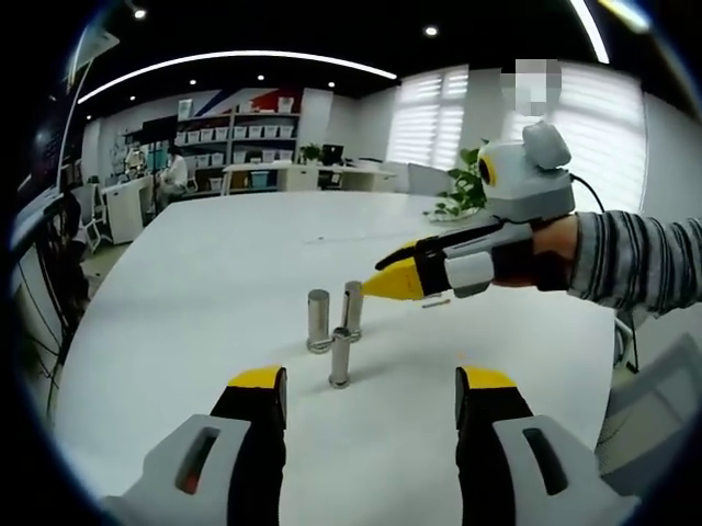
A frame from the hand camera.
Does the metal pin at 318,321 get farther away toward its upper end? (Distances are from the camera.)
no

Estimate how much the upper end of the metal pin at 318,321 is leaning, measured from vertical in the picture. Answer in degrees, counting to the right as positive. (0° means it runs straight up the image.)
-1

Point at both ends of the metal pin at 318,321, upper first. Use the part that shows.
318,289 and 319,353

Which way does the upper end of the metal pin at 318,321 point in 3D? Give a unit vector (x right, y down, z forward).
x=0.08, y=-0.90, z=-0.43

